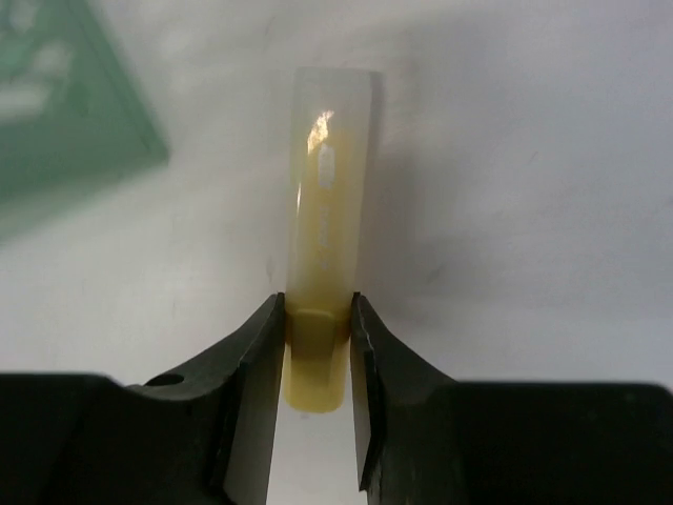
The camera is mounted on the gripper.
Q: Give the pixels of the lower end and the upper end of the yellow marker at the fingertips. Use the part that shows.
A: (x=312, y=412) and (x=336, y=68)
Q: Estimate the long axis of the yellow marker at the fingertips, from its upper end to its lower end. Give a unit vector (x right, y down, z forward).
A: (-0.07, 0.99, 0.15)
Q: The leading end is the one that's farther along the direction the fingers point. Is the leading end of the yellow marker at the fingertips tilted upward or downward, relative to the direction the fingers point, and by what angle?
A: Upward by 49 degrees
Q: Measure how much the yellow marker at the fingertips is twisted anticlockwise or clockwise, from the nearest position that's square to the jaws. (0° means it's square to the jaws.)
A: Clockwise by 5 degrees
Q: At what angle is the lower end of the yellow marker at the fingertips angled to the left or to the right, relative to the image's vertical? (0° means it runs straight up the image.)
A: To the left by 4 degrees
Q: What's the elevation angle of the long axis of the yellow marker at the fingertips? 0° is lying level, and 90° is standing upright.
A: 13 degrees
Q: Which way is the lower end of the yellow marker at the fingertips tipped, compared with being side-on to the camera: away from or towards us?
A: Away from us
